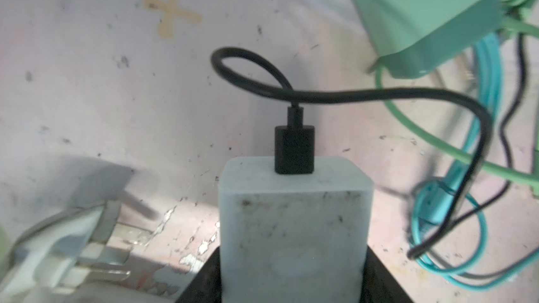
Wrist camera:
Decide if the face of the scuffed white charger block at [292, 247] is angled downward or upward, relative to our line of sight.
down
